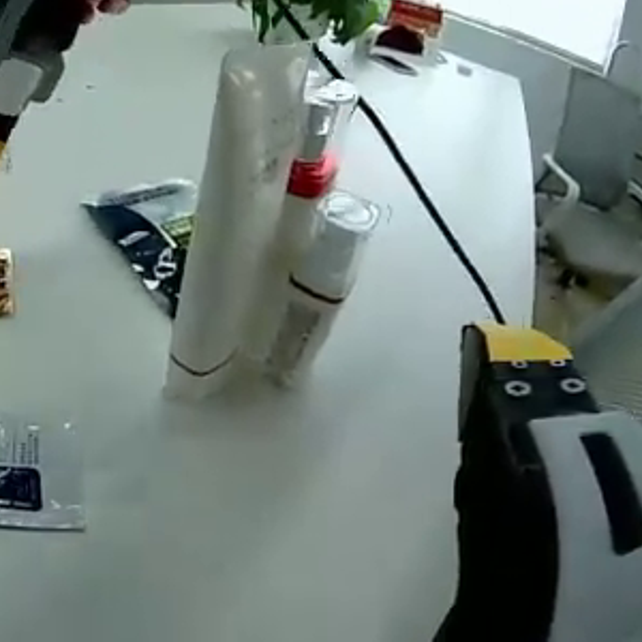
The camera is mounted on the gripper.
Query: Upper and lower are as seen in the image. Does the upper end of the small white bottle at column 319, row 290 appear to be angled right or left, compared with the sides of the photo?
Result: Right
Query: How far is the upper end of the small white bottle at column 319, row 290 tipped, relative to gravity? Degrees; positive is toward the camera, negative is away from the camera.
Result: -2
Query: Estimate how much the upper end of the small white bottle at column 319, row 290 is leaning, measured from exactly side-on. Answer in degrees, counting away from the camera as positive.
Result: -39
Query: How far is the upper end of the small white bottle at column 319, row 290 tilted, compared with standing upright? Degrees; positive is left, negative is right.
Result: -1
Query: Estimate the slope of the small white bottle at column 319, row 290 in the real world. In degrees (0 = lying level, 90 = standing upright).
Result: 88 degrees
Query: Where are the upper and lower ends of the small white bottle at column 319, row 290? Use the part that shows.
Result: column 356, row 196 and column 275, row 381
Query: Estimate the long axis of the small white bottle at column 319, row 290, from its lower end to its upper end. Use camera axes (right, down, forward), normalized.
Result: (0.32, -0.69, -0.65)
